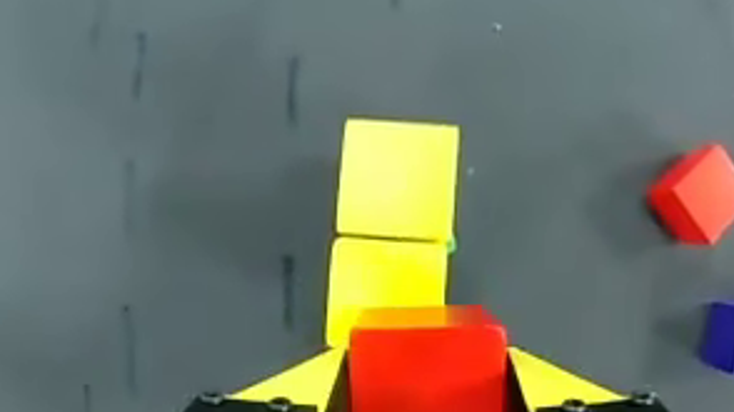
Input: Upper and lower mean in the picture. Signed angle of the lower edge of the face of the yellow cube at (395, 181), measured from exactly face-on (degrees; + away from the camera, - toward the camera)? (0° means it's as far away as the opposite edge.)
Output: -4
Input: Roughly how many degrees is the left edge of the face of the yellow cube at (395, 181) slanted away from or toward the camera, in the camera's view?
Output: 3° away
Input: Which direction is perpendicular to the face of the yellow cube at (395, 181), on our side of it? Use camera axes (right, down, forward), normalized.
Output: [-0.11, -0.03, -0.99]
